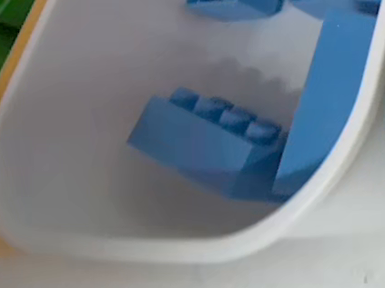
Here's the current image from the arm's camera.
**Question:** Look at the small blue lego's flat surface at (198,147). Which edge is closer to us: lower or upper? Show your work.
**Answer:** Normal (right, down, forward): (-0.77, -0.21, -0.60)
Result: The lower edge

